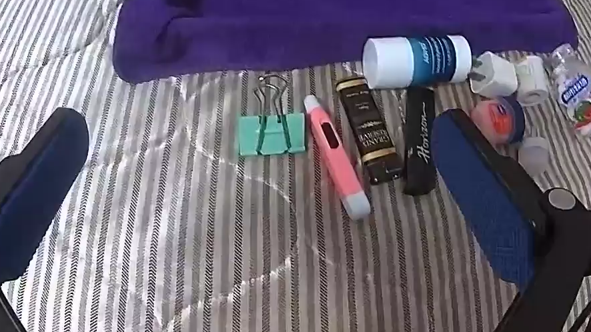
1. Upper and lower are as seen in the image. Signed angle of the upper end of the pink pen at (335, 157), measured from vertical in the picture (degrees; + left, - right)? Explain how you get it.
Ends: upper (308, 95); lower (362, 218)
Result: 24
